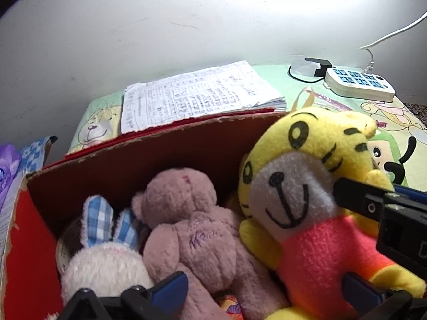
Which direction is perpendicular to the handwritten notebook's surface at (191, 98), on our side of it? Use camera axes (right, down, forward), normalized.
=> [-0.08, -0.75, -0.65]
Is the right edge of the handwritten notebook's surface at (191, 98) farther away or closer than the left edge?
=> Closer.
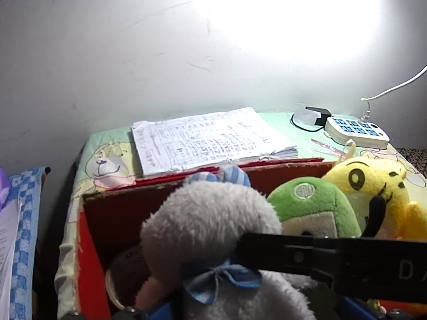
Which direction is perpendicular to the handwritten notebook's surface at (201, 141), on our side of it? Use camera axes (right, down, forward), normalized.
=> [0.04, -0.86, -0.50]
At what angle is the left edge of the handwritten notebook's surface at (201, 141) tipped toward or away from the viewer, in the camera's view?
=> Toward the viewer by 2 degrees.
